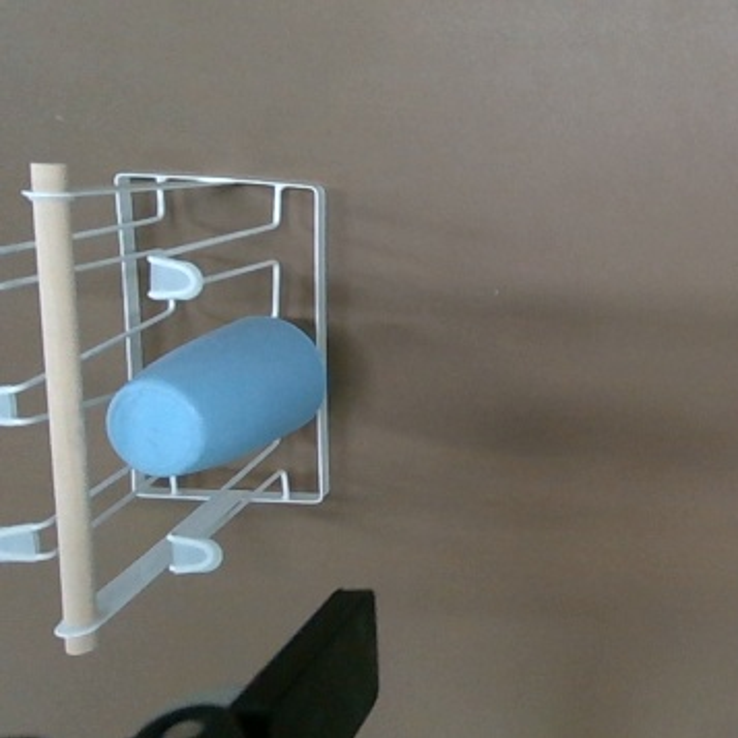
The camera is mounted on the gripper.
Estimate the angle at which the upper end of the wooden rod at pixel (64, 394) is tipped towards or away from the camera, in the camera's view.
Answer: towards by 19°
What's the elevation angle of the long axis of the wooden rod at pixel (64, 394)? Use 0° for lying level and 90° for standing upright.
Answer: 0°
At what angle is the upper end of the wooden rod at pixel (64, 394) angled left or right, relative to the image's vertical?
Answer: left by 4°
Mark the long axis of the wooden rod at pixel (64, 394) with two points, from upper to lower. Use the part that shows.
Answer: (47, 163) and (80, 630)
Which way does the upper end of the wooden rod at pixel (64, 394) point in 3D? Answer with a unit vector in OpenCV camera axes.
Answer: x=0.00, y=-0.95, z=-0.31
